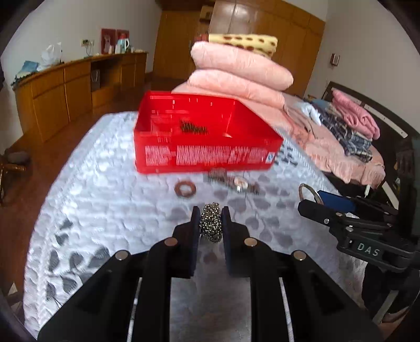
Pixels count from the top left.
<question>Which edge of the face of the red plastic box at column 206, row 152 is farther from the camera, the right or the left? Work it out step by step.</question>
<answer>Normal (right, down, forward): [0.26, 0.65, -0.71]
Result: the right edge</answer>
